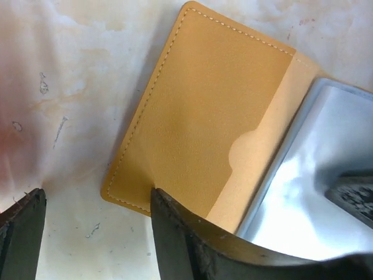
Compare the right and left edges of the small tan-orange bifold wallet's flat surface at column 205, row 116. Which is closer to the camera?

Left.

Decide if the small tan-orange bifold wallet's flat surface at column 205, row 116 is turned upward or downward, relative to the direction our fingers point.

Up.

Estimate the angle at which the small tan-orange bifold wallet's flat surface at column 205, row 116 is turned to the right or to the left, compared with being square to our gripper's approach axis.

0 degrees.

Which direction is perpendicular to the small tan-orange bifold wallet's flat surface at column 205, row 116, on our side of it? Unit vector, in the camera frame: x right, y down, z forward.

x=0.30, y=0.10, z=-0.95

